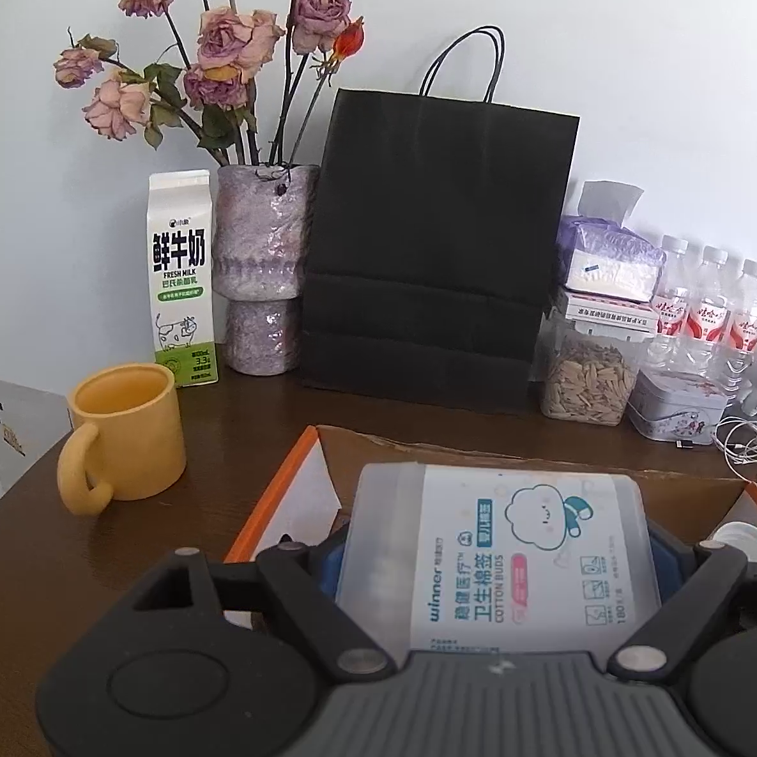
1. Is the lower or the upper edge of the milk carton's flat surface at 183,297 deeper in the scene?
lower
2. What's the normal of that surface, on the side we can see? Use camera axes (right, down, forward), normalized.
x=0.46, y=0.37, z=-0.81
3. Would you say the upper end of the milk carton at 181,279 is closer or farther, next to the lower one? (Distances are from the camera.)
closer
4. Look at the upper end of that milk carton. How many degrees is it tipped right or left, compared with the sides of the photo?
left by 2°
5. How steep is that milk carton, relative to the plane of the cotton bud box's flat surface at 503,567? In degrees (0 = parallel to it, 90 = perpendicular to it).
69°
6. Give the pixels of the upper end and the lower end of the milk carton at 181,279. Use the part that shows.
183,170 and 191,387
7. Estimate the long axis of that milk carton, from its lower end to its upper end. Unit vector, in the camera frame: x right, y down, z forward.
x=0.02, y=-0.92, z=-0.39
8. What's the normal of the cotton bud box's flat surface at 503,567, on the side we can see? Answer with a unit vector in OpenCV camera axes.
x=-0.10, y=-0.73, z=-0.67
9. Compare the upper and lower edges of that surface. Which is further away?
upper
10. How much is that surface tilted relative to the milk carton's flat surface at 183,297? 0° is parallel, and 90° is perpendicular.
77°
